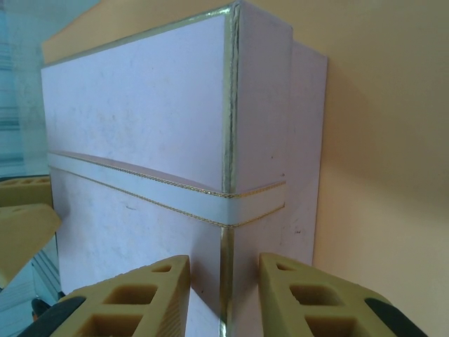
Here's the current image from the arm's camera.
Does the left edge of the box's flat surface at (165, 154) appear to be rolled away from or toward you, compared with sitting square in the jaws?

away

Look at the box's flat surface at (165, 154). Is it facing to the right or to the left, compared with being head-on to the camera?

left

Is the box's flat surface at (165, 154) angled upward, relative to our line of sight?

nope

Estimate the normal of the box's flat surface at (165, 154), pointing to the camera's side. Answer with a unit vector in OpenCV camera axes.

x=-0.65, y=0.13, z=-0.75

